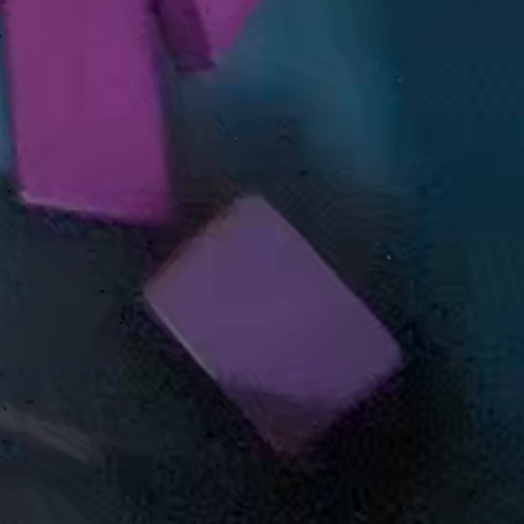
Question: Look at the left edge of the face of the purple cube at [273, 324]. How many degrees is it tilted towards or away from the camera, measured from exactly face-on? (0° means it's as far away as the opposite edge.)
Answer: 13 degrees towards

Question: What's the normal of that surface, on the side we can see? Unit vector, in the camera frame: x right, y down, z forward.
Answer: [0.22, -0.07, -0.97]

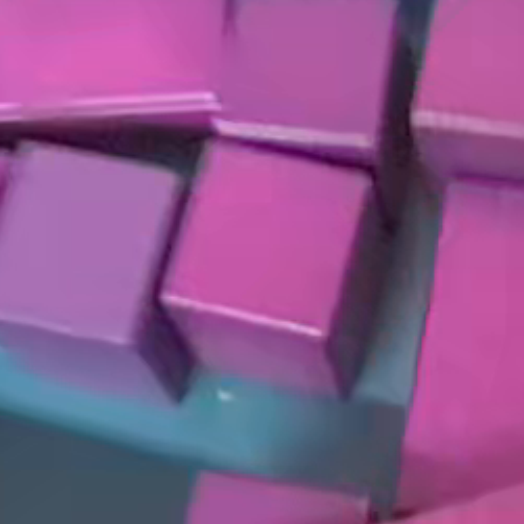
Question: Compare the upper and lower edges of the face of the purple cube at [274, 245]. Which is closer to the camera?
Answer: lower

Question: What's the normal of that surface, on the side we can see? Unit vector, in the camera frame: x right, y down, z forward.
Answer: [-0.18, -0.40, -0.90]

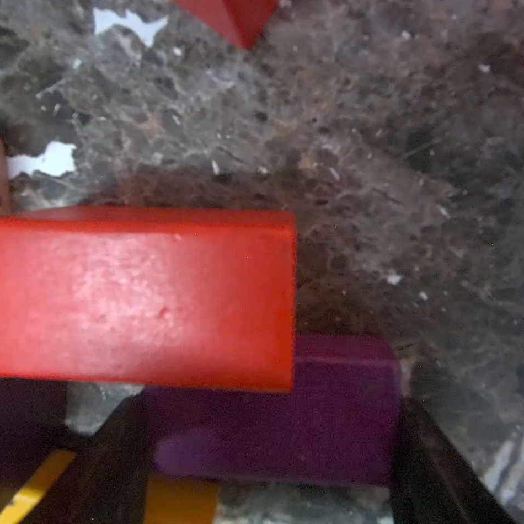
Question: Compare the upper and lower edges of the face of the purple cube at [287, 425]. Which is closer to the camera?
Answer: upper

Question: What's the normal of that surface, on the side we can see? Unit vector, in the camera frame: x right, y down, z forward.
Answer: [-0.07, 0.23, -0.97]

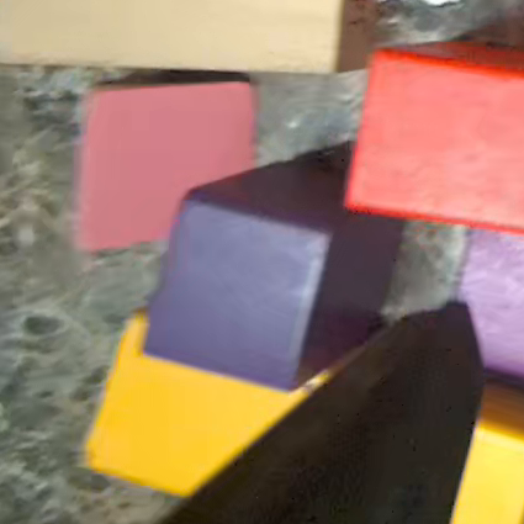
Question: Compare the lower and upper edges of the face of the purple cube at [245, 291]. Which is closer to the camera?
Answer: upper

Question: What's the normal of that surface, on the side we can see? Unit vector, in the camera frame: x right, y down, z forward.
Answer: [-0.54, 0.22, -0.81]

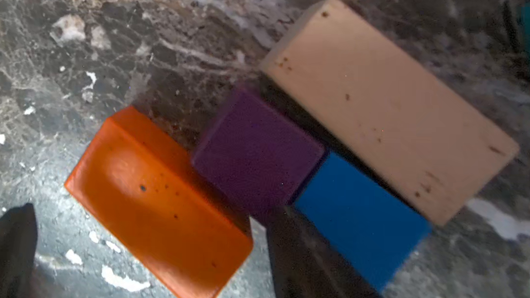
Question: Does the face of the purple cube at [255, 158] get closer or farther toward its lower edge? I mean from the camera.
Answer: farther

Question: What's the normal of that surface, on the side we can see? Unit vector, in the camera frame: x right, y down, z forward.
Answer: [0.08, 0.28, -0.96]

